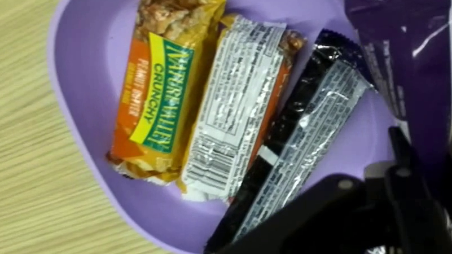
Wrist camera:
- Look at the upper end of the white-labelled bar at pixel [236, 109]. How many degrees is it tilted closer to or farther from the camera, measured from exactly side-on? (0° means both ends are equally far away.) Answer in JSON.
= {"direction": "closer", "degrees": 22}
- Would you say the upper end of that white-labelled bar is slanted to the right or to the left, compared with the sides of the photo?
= right
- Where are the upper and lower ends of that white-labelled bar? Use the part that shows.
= [268, 17] and [203, 204]
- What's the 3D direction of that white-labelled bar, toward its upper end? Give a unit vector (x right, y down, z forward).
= (0.29, -0.87, -0.40)
